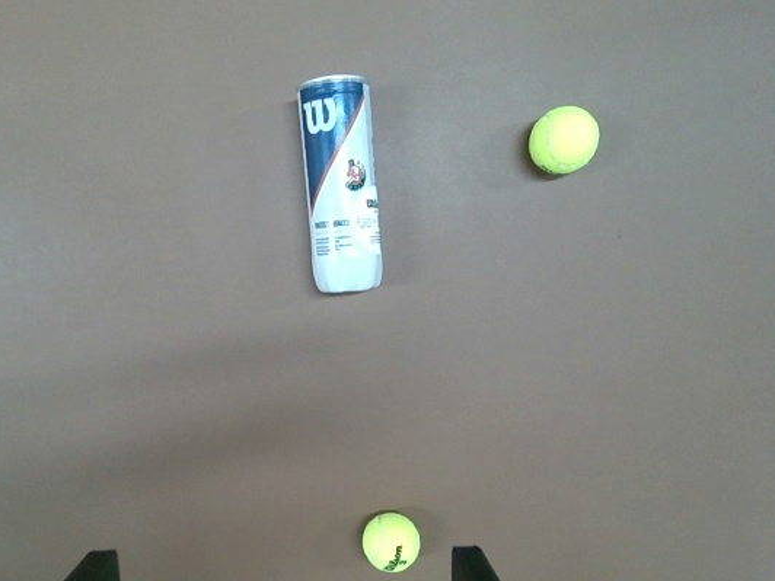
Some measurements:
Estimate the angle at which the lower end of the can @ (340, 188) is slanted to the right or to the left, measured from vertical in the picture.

To the right by 3 deg

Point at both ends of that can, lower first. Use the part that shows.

(345, 291) and (334, 75)

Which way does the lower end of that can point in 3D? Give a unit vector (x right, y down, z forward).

[0.04, 0.99, 0.10]

